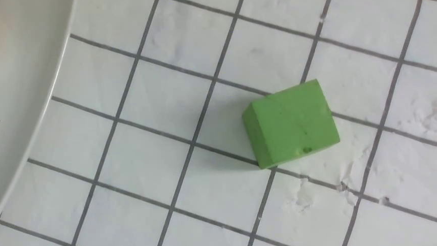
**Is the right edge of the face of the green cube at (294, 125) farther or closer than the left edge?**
farther

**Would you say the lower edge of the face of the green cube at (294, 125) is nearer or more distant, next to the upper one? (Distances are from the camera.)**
nearer

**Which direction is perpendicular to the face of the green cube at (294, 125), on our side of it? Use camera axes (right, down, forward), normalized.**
[0.08, -0.21, -0.97]

